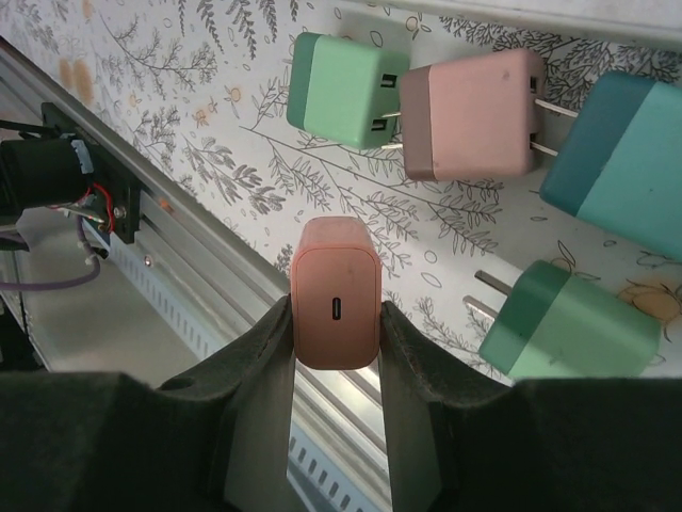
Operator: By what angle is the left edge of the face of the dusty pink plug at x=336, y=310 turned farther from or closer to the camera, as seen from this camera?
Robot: 0°.
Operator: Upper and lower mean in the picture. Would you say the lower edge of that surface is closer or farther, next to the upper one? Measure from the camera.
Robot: Farther.
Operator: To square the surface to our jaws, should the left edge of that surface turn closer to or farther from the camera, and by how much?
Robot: Turn it 2° farther from the camera.
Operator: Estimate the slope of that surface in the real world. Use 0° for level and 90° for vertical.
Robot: 42°.
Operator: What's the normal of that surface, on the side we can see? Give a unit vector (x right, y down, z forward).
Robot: (0.02, 0.18, -0.98)
